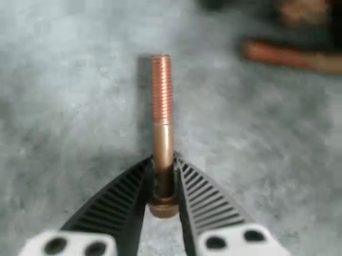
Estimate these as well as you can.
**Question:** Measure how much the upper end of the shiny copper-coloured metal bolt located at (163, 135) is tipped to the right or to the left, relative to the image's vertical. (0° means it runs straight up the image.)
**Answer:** 1° to the left

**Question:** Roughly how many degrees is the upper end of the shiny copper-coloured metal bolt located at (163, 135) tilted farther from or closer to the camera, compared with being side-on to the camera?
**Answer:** 13° closer to the camera

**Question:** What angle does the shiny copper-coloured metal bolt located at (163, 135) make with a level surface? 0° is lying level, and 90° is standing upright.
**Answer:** 9°

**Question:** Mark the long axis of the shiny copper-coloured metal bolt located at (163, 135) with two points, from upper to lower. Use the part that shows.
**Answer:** (162, 55) and (165, 217)

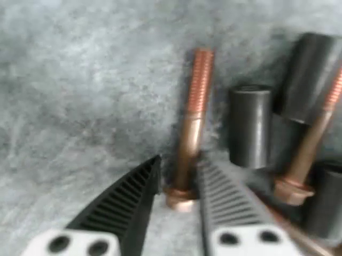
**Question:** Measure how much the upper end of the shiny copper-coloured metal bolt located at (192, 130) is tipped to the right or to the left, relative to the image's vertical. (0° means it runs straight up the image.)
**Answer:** 11° to the right

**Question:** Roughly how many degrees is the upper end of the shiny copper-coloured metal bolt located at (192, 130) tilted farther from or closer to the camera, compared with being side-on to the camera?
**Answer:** 20° closer to the camera

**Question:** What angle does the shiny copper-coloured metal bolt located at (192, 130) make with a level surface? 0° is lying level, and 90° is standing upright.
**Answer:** 1°

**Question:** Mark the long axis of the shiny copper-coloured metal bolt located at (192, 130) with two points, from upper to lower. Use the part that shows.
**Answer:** (207, 49) and (176, 210)

